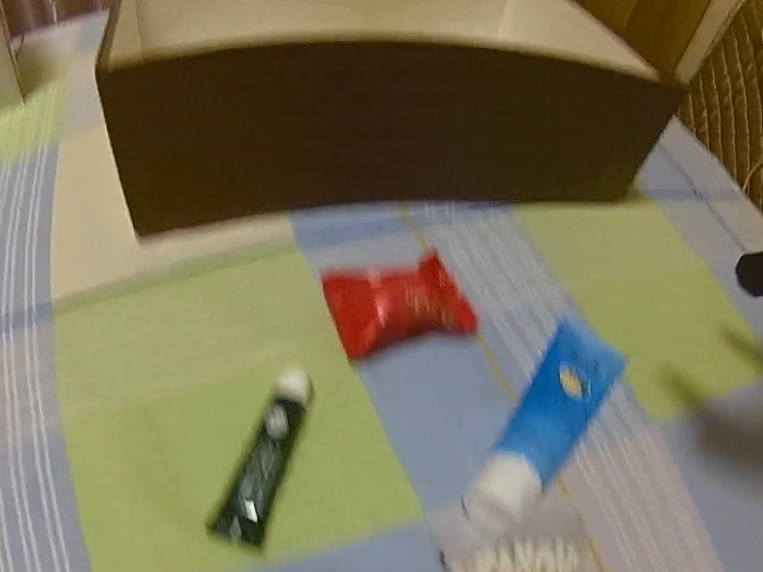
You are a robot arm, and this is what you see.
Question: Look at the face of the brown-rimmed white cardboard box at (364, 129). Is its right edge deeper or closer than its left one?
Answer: deeper

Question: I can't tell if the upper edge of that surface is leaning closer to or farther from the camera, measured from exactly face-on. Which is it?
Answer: closer

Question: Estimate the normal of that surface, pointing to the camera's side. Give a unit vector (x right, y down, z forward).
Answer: x=0.27, y=0.77, z=-0.58

